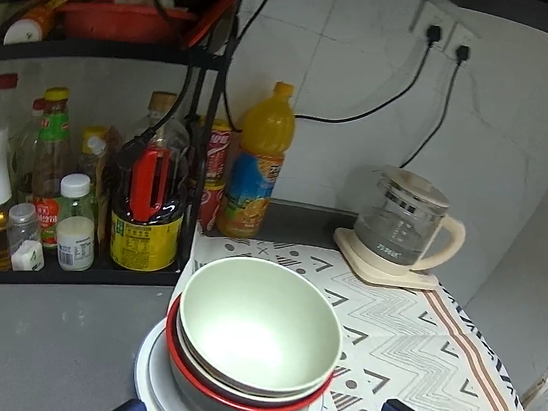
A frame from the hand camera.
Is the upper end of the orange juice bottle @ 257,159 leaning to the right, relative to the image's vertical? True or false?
True
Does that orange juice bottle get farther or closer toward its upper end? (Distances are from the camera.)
Closer
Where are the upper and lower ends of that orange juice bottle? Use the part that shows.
284,83 and 233,237
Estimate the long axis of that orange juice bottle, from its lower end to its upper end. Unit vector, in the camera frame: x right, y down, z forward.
(0.31, -0.89, -0.34)
